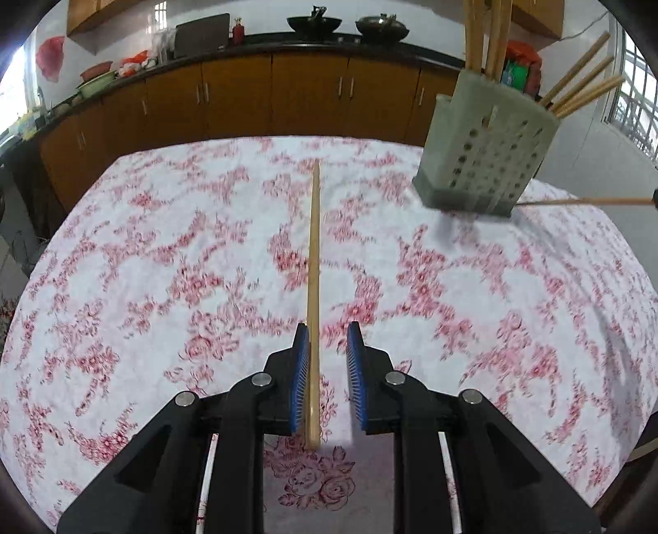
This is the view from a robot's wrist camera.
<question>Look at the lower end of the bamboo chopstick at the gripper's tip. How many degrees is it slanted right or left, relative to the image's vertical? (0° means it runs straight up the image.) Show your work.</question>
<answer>Ends: lower <314, 450>; upper <316, 160>
Result: 0°</answer>
